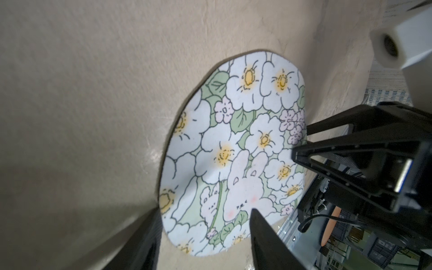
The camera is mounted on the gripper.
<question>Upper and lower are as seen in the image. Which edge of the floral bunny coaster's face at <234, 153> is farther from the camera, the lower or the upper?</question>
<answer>Lower</answer>
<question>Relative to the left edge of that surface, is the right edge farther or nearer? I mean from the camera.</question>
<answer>Farther</answer>
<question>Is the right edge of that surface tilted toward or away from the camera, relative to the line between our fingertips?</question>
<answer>Away</answer>
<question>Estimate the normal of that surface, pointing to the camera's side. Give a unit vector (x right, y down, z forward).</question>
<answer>(0.58, 0.27, -0.77)</answer>
